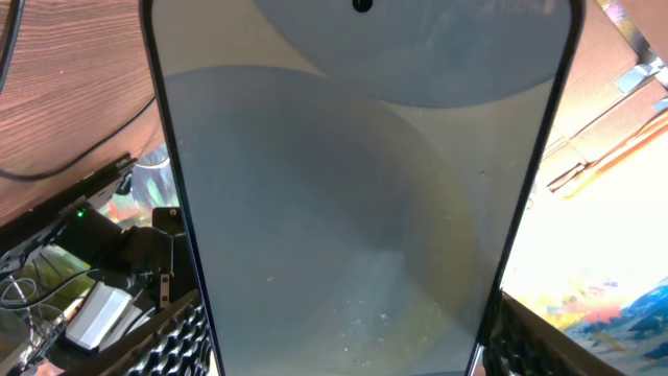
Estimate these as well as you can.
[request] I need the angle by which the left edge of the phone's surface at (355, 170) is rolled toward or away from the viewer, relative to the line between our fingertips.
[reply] 1 deg away from the viewer
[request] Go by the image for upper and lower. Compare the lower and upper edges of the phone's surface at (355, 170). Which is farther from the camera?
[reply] The lower edge
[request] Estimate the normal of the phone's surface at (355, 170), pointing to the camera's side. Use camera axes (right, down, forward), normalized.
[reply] [-0.03, 0.42, -0.91]
